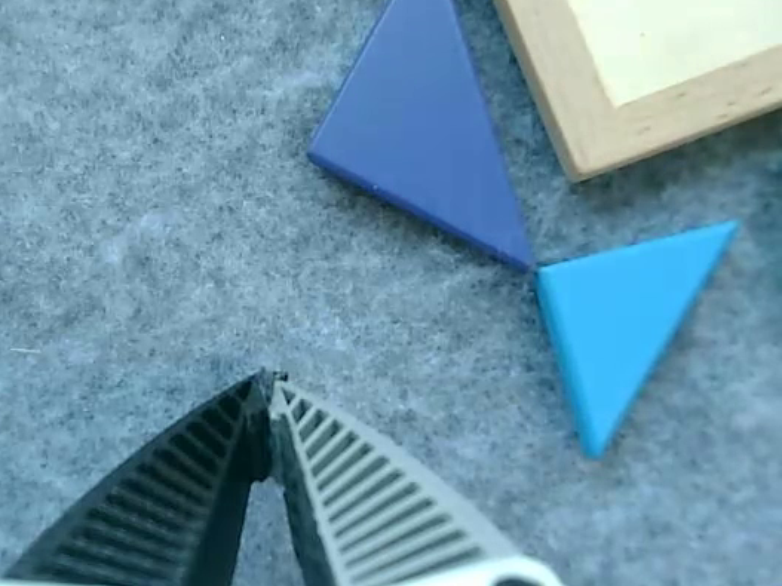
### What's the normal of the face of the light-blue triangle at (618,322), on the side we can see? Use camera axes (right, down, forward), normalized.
x=-0.04, y=-0.08, z=-1.00

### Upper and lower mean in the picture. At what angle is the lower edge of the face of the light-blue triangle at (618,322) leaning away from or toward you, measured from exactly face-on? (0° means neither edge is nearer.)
2 degrees toward me

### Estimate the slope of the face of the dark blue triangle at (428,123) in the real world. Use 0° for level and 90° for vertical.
1 degree

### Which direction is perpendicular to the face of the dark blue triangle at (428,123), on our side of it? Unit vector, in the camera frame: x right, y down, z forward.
x=-0.03, y=-0.06, z=-1.00

